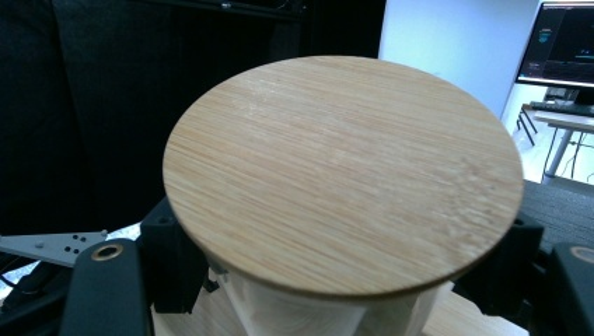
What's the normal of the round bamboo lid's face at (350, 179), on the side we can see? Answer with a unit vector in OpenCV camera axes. x=-0.03, y=-0.69, z=-0.72
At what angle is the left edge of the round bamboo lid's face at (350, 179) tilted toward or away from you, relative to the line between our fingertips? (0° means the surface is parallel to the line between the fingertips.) 2° away from me.
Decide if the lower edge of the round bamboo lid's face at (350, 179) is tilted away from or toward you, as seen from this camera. Toward me.
